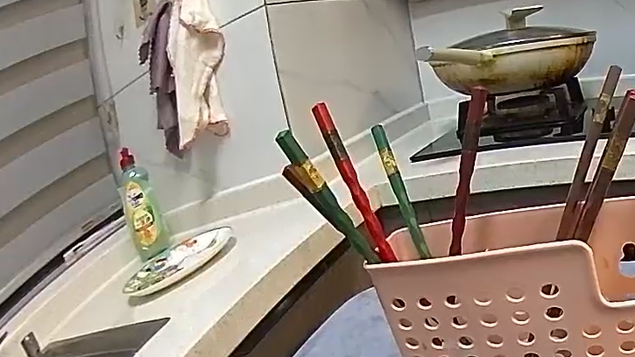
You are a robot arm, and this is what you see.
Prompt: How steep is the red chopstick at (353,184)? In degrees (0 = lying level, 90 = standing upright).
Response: 77 degrees

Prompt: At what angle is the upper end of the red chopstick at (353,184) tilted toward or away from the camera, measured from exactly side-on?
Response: 0 degrees

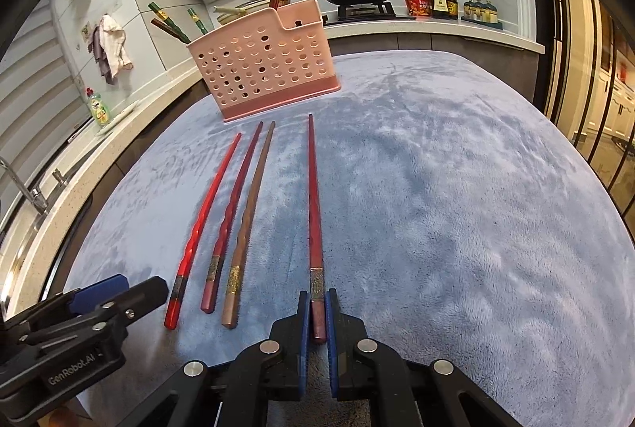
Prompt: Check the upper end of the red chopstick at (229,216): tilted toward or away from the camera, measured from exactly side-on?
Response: Away from the camera

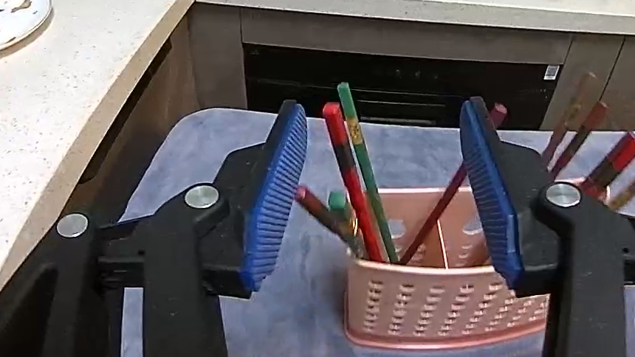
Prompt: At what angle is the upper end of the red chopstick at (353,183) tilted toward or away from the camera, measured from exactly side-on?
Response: 44 degrees toward the camera

